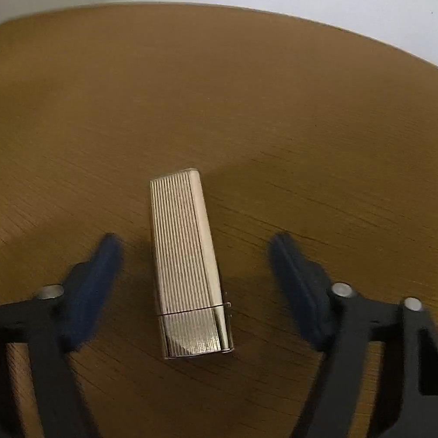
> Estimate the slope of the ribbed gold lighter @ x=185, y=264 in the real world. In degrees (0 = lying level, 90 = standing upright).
1°
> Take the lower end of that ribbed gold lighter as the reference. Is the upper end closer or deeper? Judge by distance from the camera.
deeper
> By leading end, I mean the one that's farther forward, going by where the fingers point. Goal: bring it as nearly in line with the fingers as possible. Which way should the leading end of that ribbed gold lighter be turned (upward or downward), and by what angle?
turn it 38° down
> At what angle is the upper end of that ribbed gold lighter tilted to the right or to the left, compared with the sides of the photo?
7° left
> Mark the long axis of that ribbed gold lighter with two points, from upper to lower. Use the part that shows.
x=174, y=170 and x=198, y=356
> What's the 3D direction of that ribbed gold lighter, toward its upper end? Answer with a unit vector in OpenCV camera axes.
(-0.17, -0.89, 0.42)
